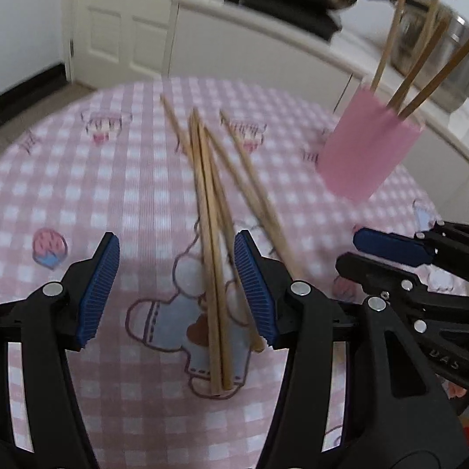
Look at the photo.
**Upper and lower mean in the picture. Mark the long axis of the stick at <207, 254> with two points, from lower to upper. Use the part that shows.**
<218, 394> and <191, 111>

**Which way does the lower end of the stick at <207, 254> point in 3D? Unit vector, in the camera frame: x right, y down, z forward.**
x=0.15, y=0.87, z=-0.47

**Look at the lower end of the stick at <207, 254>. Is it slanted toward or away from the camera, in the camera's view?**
Toward the camera

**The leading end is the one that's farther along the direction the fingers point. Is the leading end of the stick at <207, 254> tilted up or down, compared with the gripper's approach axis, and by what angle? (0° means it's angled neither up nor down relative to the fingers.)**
Up by 31 degrees

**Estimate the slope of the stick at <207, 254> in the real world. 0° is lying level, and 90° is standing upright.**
0 degrees

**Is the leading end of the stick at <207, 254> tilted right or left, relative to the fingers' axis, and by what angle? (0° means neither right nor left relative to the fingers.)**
Left by 2 degrees

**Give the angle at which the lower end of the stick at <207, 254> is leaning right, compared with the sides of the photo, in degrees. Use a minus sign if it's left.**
5

